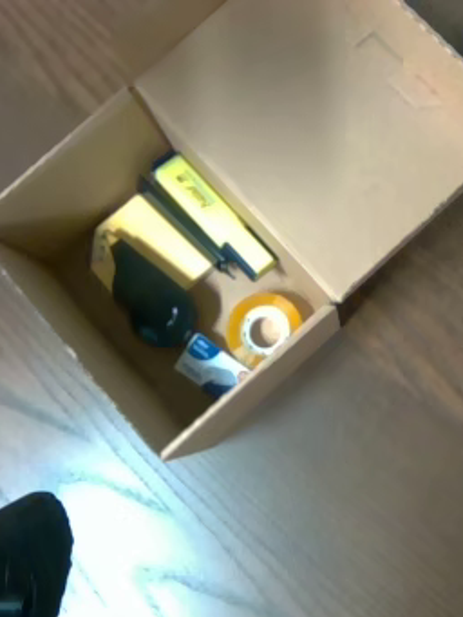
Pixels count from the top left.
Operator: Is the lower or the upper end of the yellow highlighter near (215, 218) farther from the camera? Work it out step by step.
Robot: Ends: upper (161, 160); lower (265, 272)
Axis, lower to upper (right, down, forward): x=-0.65, y=-0.73, z=0.21
Result: upper
